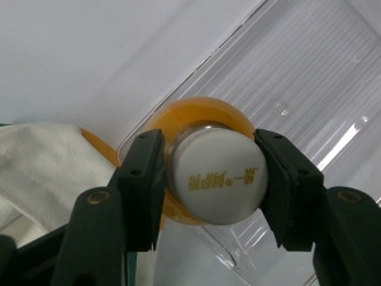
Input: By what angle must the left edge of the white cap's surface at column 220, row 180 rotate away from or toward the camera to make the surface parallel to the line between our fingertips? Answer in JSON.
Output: {"turn": "away", "degrees": 4}
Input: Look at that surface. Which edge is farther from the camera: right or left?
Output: the right edge
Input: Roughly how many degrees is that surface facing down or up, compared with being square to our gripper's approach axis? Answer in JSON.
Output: {"direction": "up", "degrees": 18}
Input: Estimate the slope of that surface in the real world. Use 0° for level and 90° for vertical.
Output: 2 degrees
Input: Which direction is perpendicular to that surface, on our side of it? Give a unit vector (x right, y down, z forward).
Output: [0.10, 0.02, -0.99]
